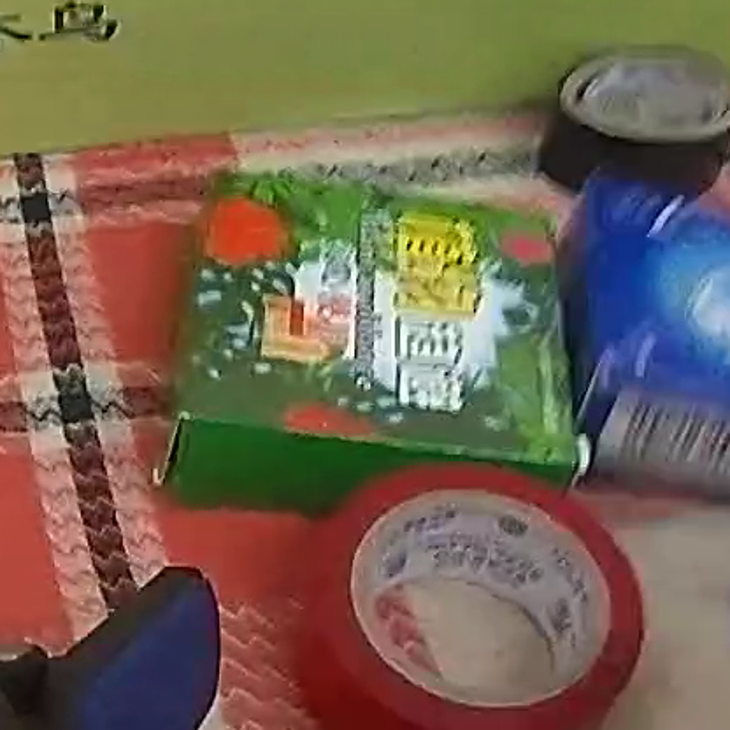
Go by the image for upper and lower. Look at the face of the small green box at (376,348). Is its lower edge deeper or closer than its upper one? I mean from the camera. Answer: closer
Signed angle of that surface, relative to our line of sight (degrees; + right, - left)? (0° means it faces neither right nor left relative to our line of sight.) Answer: 13
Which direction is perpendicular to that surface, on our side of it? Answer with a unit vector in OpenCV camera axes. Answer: x=0.16, y=-0.66, z=-0.73
